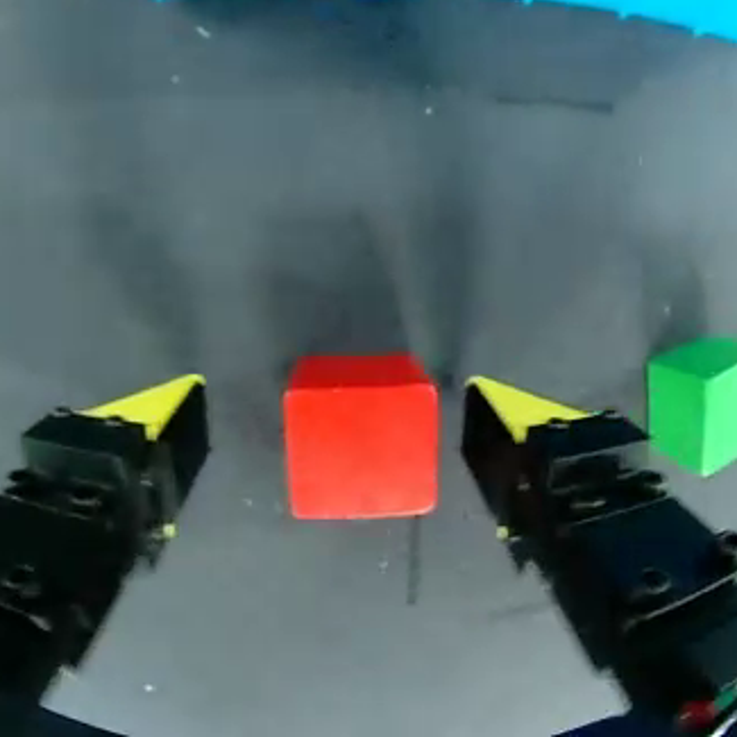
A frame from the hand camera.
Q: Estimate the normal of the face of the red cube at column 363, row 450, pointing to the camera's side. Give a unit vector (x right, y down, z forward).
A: x=0.05, y=0.23, z=-0.97
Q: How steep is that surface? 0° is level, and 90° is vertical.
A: 3°
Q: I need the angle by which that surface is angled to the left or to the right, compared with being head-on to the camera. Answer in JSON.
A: {"direction": "right", "degrees": 2}
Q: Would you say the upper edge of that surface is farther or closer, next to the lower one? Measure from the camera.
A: Closer
